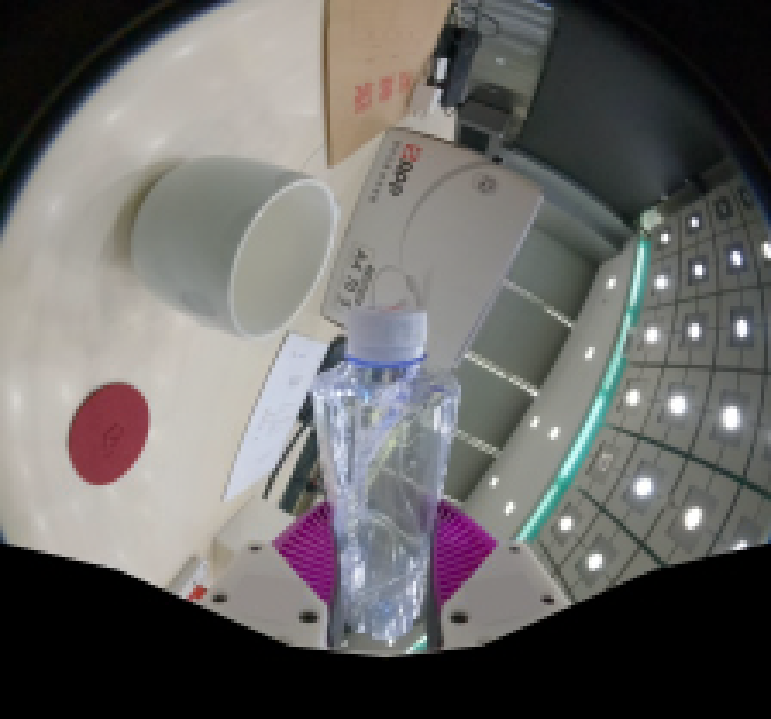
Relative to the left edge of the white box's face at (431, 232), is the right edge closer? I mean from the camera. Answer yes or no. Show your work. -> Normal (right, down, forward): [-0.32, 0.39, -0.86]
Result: yes
